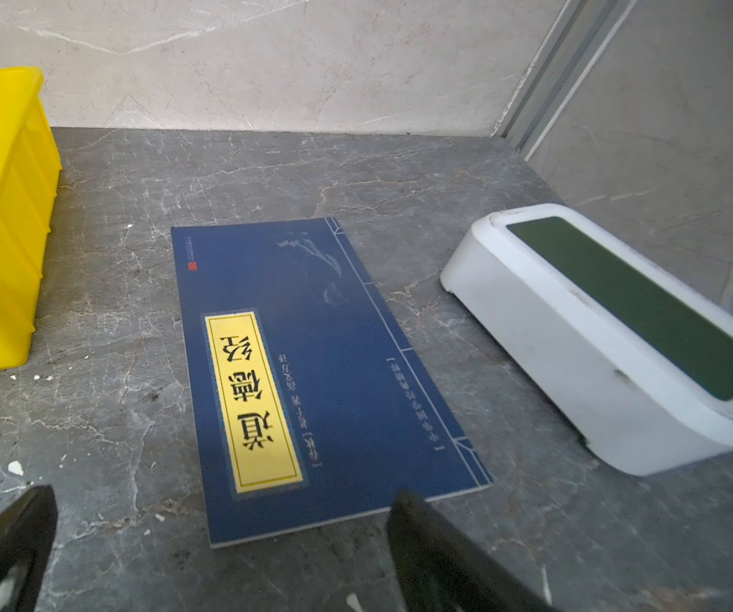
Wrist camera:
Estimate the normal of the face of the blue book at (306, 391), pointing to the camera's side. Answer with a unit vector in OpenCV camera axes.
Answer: [0.33, -0.64, -0.69]
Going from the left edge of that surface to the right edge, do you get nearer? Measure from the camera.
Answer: no
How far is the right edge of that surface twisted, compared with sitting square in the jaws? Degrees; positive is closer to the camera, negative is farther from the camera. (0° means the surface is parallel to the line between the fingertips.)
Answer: -2
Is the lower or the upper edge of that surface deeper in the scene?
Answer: upper
